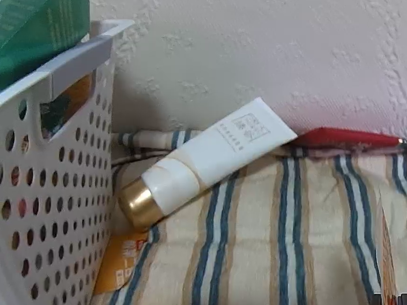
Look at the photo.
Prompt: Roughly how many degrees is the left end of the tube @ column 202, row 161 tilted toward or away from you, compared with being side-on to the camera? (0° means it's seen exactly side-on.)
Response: 16 deg toward

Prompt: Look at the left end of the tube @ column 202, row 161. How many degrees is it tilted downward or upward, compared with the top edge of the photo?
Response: 33 deg down

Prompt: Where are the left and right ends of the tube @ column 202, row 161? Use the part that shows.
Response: column 125, row 216 and column 284, row 112

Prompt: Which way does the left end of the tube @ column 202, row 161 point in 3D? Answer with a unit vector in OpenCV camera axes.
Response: (-0.83, 0.49, -0.27)

